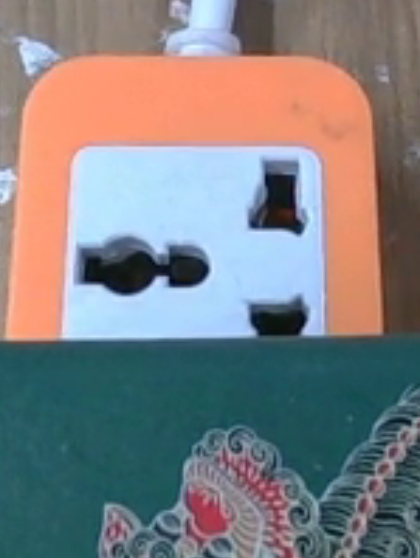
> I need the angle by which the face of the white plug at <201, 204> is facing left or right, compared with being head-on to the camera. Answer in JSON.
{"direction": "left", "degrees": 3}
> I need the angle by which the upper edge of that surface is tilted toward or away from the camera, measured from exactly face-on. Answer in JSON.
{"direction": "away", "degrees": 19}
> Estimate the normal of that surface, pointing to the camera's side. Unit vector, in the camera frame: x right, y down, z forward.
[-0.04, -0.27, -0.96]
